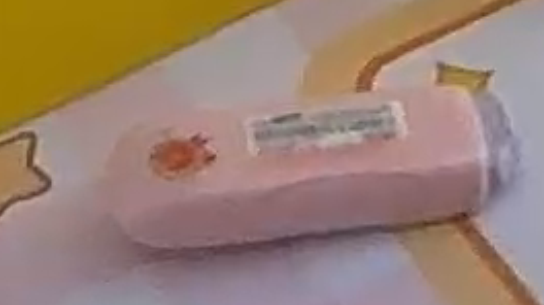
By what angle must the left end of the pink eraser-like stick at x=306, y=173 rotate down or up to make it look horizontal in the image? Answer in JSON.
{"turn": "up", "degrees": 7}

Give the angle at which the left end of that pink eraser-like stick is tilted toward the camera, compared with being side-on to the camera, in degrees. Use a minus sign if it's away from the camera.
5

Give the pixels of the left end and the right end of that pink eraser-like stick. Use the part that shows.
x=103, y=198 and x=509, y=146

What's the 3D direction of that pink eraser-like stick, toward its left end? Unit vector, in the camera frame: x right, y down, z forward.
[-0.99, 0.12, -0.06]

